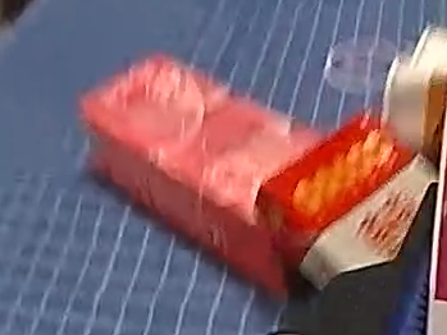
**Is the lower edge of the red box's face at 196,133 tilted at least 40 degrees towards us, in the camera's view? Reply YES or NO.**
YES

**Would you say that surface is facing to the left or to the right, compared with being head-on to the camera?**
to the left

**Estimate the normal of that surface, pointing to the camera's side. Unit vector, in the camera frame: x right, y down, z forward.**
[-0.17, -0.75, -0.64]

